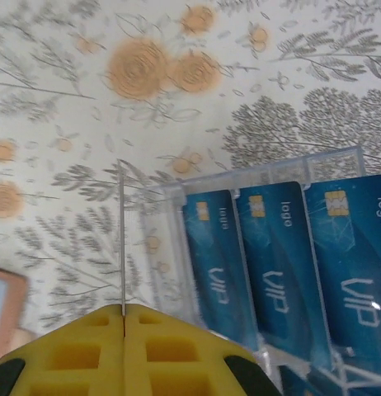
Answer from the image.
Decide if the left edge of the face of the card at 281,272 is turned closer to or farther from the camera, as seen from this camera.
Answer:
farther from the camera
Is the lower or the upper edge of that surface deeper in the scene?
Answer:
the lower edge
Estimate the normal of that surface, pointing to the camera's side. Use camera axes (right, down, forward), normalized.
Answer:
[-0.58, 0.14, -0.80]
